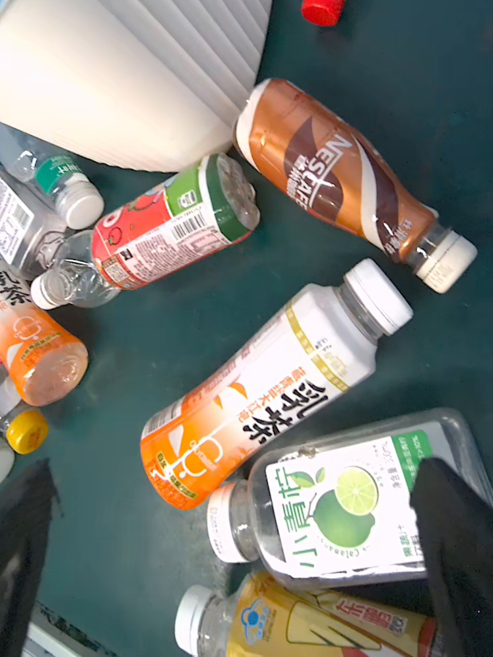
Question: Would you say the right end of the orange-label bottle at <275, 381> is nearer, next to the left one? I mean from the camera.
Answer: Yes.

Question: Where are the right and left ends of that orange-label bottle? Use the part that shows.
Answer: <392, 282> and <152, 485>

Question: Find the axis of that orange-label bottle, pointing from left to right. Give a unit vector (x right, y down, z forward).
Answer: x=0.73, y=-0.61, z=-0.32

